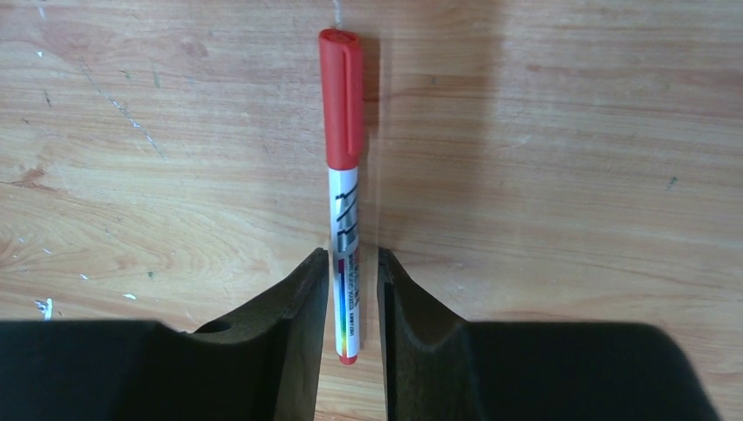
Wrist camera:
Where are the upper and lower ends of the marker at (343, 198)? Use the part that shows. (341, 29) and (346, 364)
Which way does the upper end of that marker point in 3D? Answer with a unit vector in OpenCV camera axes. [0.02, -0.87, -0.49]
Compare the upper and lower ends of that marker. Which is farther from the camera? the lower end
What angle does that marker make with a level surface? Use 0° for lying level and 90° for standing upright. 1 degree
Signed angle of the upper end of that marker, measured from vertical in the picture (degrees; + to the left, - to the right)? 1
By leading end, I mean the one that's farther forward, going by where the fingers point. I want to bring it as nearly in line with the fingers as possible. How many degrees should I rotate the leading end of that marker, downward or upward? turn it downward by 69 degrees
